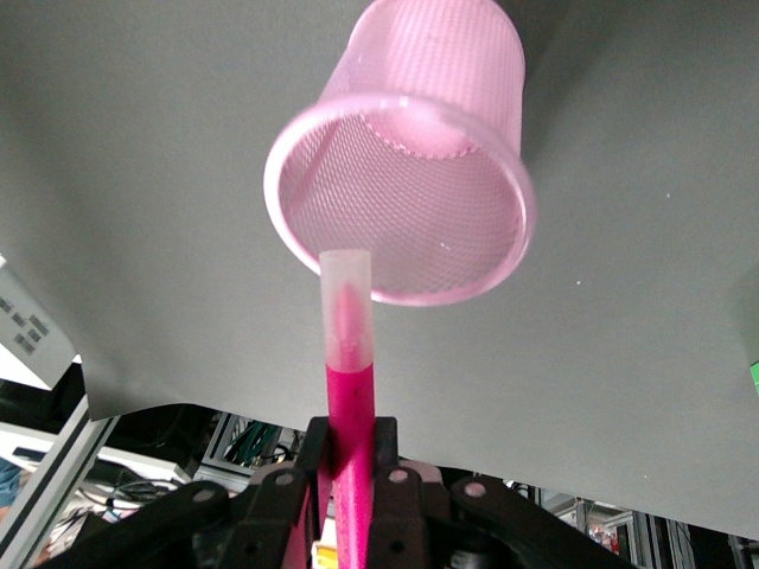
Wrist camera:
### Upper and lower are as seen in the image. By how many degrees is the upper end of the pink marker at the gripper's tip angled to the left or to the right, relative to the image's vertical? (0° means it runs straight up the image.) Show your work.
Ends: upper <347, 250>; lower <356, 568>
Result: 2 deg left

